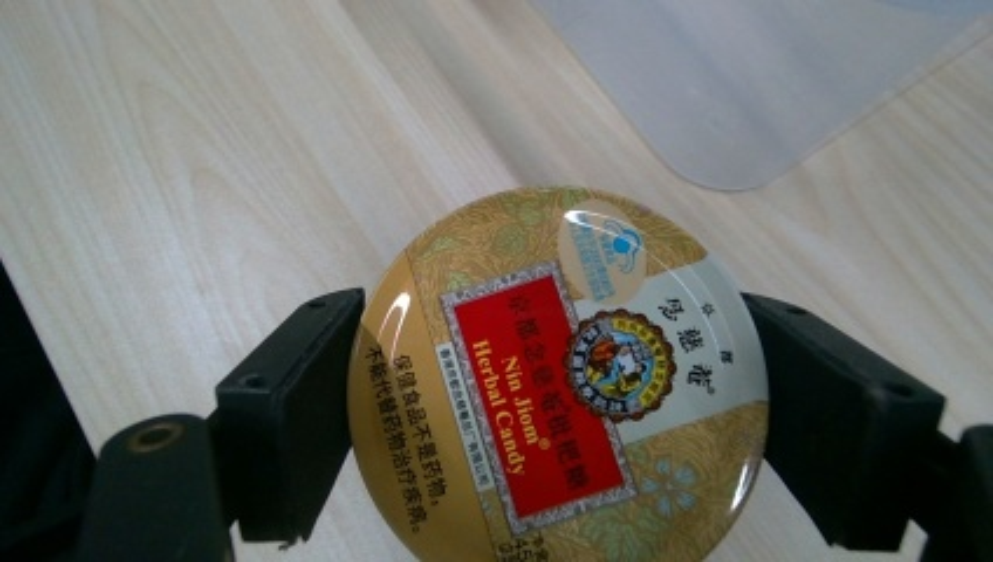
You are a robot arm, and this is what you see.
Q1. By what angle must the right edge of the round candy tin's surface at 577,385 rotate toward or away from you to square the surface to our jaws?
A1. turn it 2 degrees away from me

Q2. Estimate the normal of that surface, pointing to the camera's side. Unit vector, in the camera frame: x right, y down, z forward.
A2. [-0.02, -0.16, -0.99]

